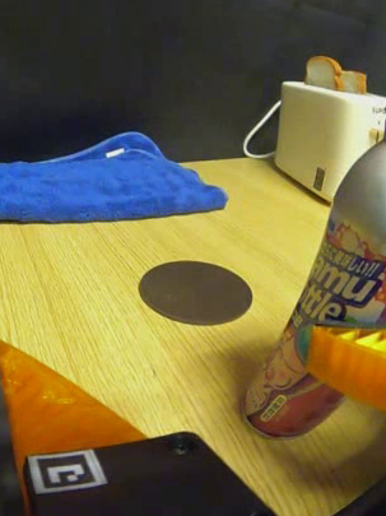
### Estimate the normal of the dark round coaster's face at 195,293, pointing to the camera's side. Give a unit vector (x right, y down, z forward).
x=0.15, y=-0.86, z=-0.49

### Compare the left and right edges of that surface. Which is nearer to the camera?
left

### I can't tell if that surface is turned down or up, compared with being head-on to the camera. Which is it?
up

